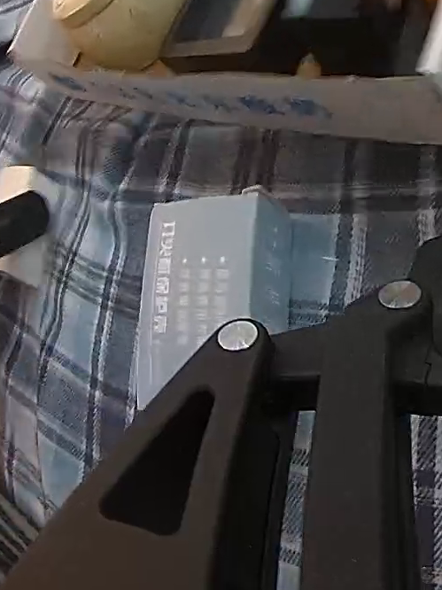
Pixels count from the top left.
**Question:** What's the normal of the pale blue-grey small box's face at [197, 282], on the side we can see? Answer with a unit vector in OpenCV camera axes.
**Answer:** x=-0.66, y=-0.21, z=-0.72

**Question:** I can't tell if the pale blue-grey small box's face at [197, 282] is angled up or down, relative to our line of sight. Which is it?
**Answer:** Up

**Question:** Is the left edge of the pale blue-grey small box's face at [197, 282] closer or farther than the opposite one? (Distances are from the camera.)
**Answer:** Farther

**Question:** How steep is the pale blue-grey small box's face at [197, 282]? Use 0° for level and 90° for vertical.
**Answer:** 1 deg

